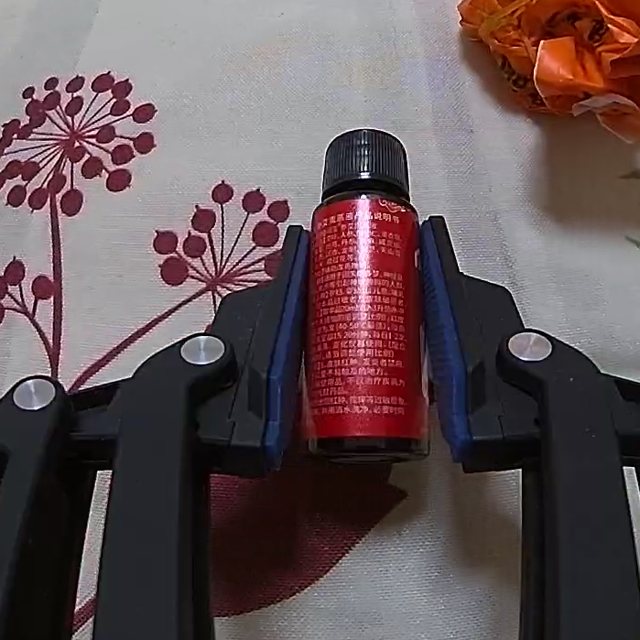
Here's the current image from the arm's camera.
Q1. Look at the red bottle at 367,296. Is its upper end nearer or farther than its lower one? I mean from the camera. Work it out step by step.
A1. Ends: upper 366,129; lower 368,460
Axis, lower to upper (right, down, forward): [0.04, -0.95, 0.32]
Result: farther

